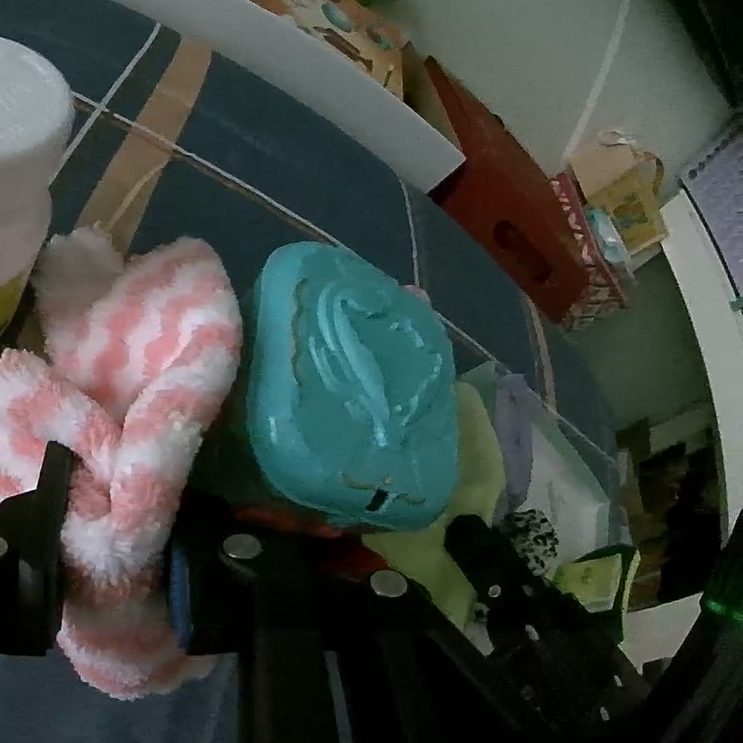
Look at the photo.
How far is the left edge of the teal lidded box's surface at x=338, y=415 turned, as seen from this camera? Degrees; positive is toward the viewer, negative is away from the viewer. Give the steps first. Normal (right, down, forward): [0.68, -0.29, -0.68]
Result: 41
